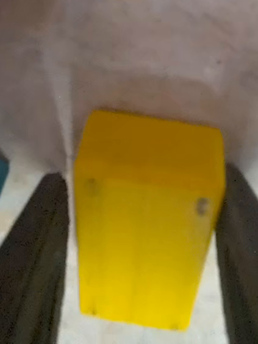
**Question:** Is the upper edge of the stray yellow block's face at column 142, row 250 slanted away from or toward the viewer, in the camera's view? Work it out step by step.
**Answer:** Normal (right, down, forward): (-0.12, 0.80, -0.59)
Result: Toward.

